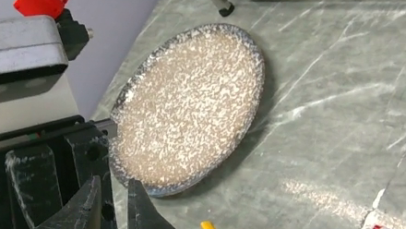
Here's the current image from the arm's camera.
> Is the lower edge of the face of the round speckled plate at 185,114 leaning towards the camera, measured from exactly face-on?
yep
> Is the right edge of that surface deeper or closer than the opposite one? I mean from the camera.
closer
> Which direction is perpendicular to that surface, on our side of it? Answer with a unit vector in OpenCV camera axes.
x=-0.56, y=-0.45, z=-0.70
